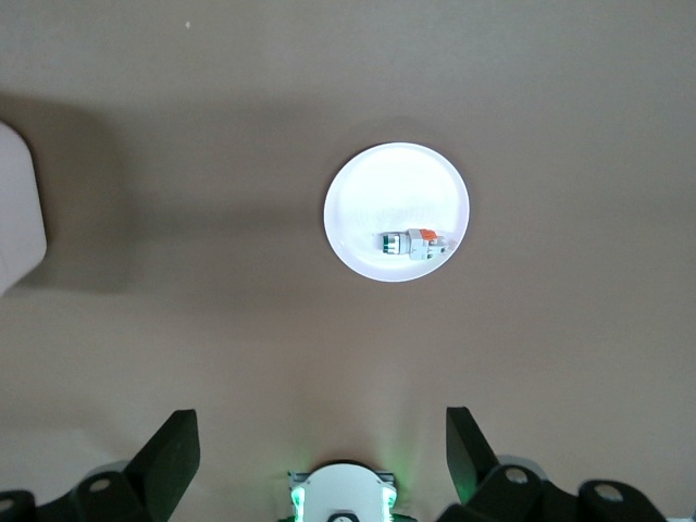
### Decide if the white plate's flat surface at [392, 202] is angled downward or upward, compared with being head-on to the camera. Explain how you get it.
Normal (right, down, forward): [0.03, 0.39, -0.92]
Result: downward

